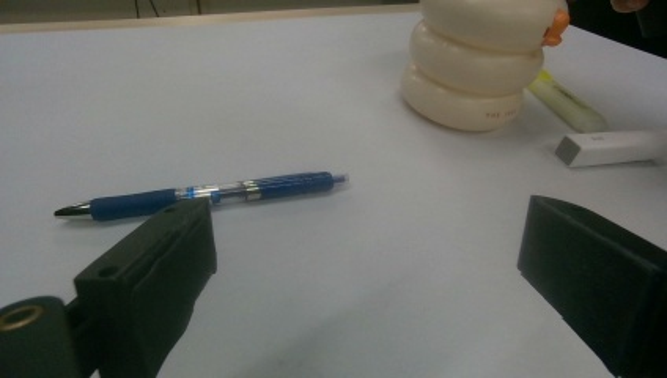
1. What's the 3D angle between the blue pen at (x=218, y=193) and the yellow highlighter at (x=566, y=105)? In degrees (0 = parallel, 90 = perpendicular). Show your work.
Ends: right (x=347, y=179); left (x=54, y=213)
Axis, left to right (right, down, forward): (0.95, -0.12, 0.30)
Other ends: right (x=600, y=133); left (x=534, y=79)
Other axis, left to right: (0.14, 0.69, -0.71)
Result: 81°
